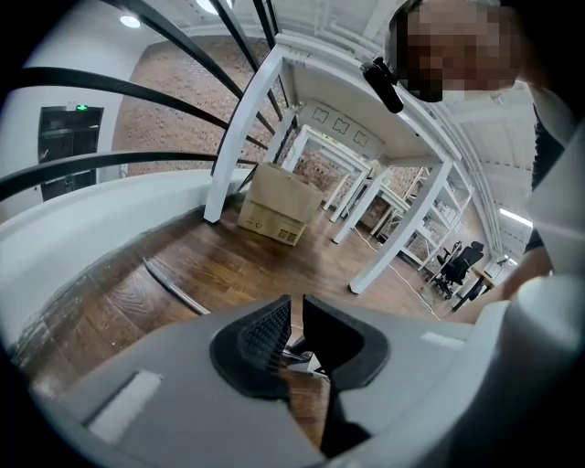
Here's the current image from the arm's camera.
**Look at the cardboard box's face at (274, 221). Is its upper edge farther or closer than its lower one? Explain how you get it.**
Normal (right, down, forward): [0.03, 0.59, -0.81]
Result: closer

